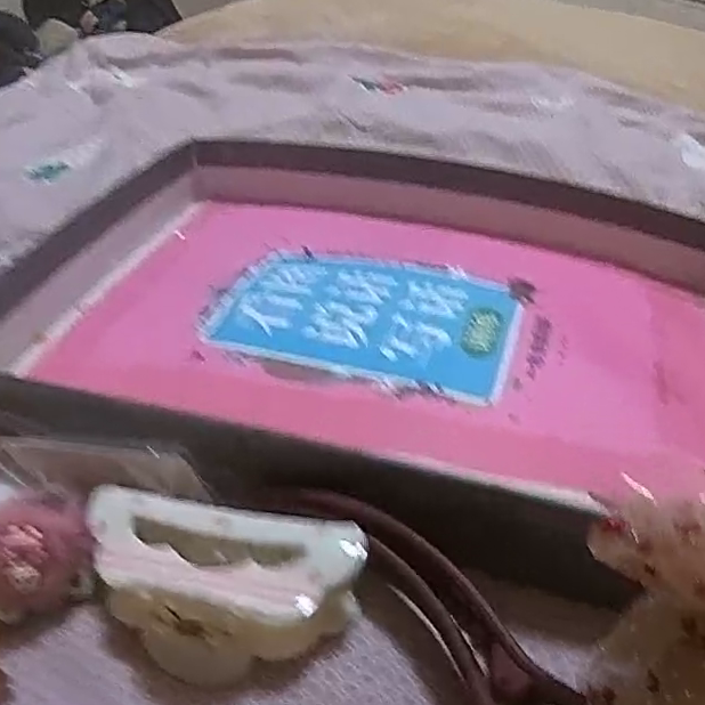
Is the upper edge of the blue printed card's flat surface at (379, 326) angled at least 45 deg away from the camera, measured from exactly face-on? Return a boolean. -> True
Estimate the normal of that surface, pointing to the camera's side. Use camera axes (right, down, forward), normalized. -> x=-0.02, y=-0.79, z=-0.62
